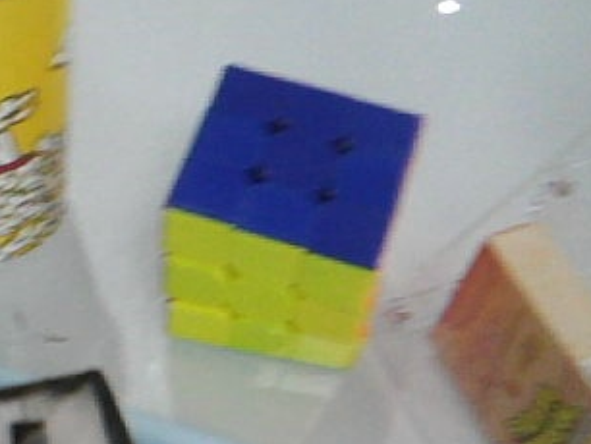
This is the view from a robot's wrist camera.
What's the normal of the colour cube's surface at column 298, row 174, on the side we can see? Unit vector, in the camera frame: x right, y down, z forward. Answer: x=0.19, y=-0.61, z=-0.77
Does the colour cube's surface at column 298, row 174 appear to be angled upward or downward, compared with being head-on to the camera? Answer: Up
